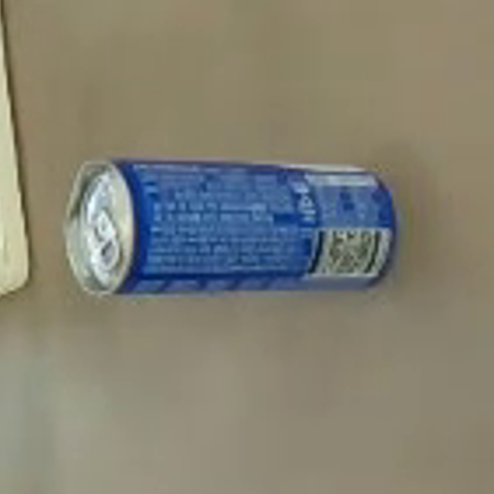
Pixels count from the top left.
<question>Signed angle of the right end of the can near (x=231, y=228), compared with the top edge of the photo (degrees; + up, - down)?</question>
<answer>-4</answer>
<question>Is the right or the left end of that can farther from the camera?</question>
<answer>the right end</answer>
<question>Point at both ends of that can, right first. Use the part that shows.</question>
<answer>(x=394, y=240) and (x=68, y=219)</answer>
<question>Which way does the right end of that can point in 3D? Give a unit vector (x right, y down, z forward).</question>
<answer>[0.88, 0.04, 0.47]</answer>
